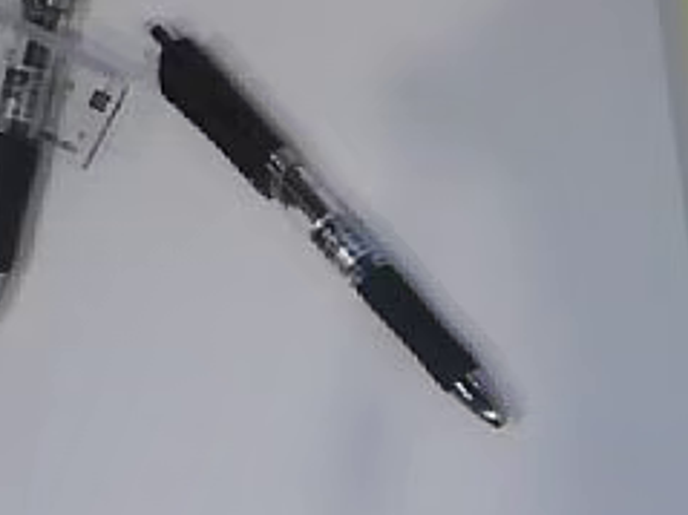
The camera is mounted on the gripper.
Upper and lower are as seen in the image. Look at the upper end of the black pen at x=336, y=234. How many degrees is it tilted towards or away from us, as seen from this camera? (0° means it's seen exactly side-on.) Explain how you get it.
Ends: upper x=149, y=30; lower x=505, y=421
Axis, lower to upper (right, down, forward): [-0.61, -0.72, 0.33]
Result: 21° away from us.

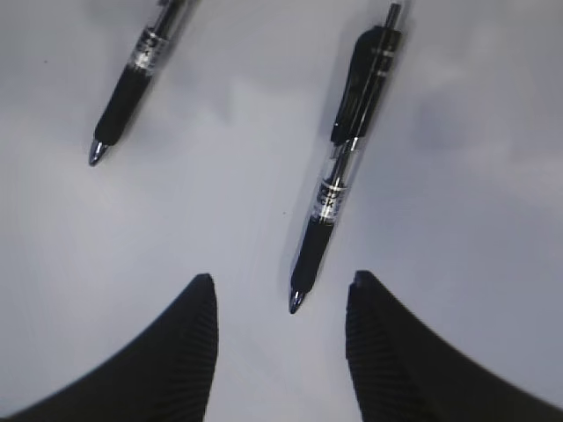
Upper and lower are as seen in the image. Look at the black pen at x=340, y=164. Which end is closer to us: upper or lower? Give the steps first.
Ends: lower x=293, y=314; upper x=391, y=1
Axis, upper to lower (right, down, forward): [-0.23, 0.88, 0.41]
Result: The upper end.

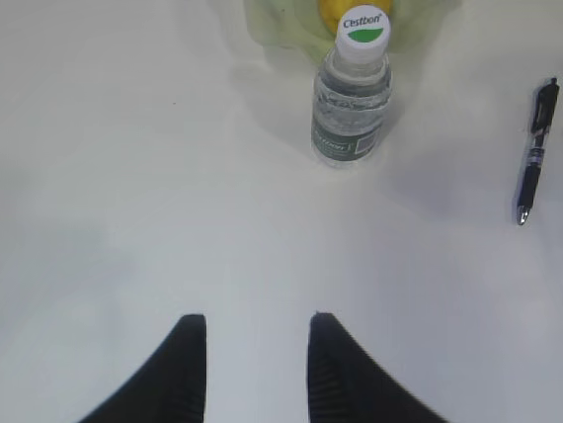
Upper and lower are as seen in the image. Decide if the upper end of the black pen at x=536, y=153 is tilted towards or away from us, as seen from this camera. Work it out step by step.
Ends: upper x=552, y=78; lower x=520, y=224
Axis, lower to upper (right, down, forward): [0.31, -0.91, 0.26]
Result: Away from us.

